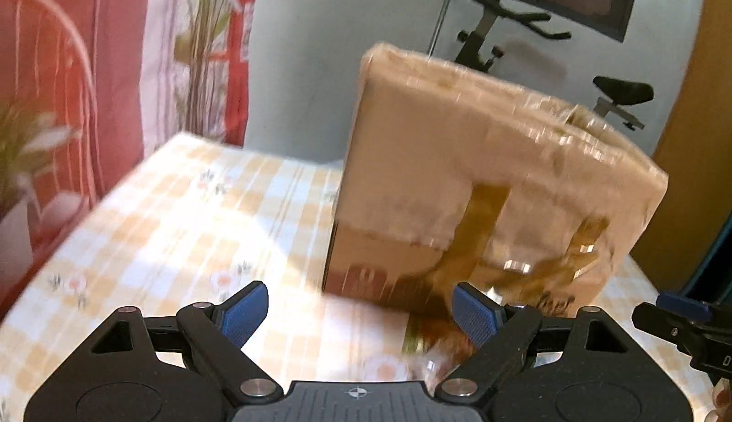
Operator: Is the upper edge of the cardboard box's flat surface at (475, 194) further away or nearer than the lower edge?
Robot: Nearer
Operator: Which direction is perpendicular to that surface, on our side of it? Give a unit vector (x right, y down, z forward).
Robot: x=-0.11, y=0.55, z=-0.83
